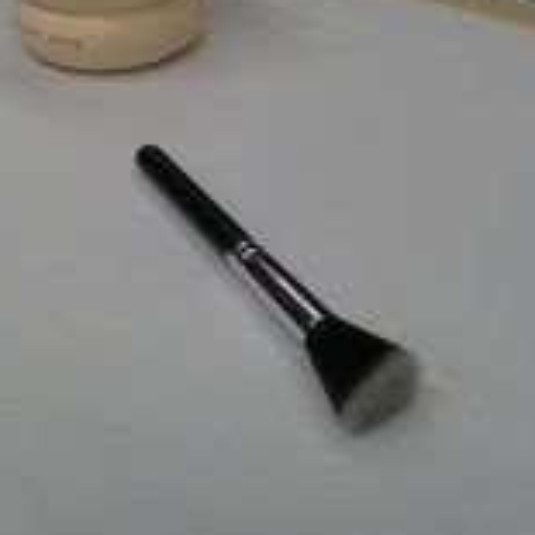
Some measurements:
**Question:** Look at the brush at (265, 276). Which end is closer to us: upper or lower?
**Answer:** lower

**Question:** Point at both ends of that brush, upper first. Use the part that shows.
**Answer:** (140, 149) and (399, 411)

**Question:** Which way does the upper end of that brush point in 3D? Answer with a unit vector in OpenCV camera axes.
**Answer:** x=-0.55, y=-0.54, z=0.64

